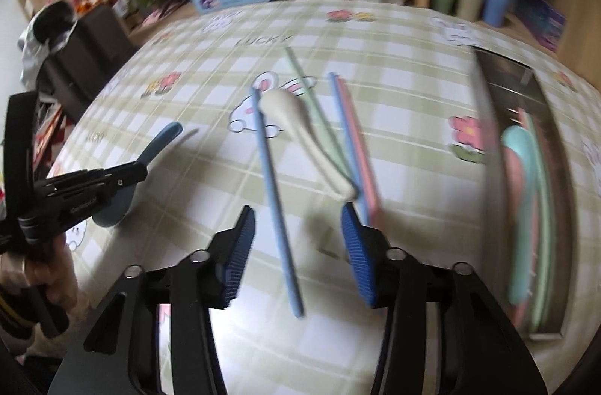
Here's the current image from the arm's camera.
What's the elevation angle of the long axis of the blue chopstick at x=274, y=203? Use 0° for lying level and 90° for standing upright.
0 deg
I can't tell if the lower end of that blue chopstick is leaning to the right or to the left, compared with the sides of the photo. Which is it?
right
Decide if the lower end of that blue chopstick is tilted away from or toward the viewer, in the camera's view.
toward
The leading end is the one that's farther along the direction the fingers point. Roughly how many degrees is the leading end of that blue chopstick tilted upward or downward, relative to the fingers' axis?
40 deg up
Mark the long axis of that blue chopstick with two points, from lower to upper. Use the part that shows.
x=300, y=317 and x=253, y=87
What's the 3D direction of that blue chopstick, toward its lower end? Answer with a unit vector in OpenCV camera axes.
x=0.23, y=0.88, z=-0.41
